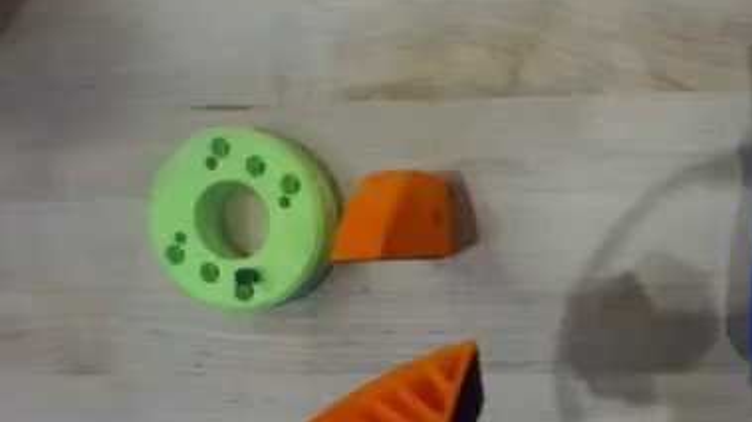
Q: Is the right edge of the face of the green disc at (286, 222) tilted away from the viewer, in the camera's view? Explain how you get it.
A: Normal (right, down, forward): [-0.41, -0.04, -0.91]
Result: no
